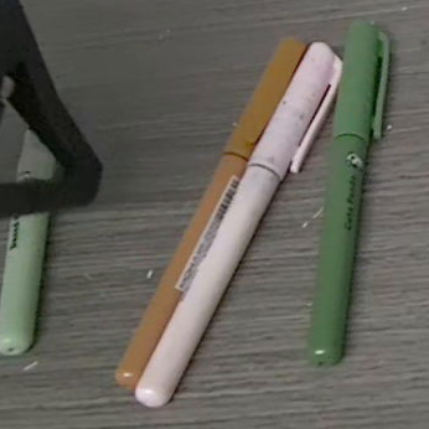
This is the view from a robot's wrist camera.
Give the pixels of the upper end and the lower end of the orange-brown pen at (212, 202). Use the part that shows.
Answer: (295, 38) and (120, 386)
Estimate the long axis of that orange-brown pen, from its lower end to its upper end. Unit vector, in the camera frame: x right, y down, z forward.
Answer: [0.38, -0.84, 0.39]
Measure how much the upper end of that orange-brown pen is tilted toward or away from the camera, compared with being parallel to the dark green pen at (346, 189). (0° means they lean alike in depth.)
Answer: toward the camera by 9°
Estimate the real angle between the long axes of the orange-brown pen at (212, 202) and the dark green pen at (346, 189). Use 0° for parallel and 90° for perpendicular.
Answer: 14°
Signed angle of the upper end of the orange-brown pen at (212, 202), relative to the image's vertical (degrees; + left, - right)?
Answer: -27
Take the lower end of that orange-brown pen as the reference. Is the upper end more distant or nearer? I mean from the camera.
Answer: more distant
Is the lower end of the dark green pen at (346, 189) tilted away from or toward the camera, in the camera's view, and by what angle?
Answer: toward the camera by 36°
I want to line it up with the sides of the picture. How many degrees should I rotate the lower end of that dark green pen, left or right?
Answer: turn it right by 8°
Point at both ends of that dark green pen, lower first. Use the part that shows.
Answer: (321, 365) and (370, 22)
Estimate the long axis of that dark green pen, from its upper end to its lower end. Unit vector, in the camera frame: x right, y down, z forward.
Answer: [-0.18, 0.82, -0.54]
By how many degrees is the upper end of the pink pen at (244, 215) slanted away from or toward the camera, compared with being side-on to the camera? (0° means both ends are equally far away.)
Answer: away from the camera by 23°
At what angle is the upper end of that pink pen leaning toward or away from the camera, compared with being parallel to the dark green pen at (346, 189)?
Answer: toward the camera by 10°
